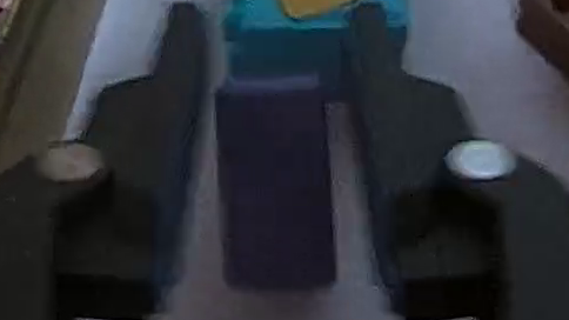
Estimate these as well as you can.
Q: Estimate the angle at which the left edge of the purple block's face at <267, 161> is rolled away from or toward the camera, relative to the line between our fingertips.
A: 6° toward the camera
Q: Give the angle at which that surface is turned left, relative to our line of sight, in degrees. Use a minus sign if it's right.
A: -8
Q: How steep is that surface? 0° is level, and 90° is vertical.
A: 67°
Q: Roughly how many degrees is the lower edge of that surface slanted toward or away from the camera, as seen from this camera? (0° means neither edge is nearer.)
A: 40° away from the camera
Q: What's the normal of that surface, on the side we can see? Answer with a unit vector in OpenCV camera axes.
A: (0.13, 0.63, -0.76)
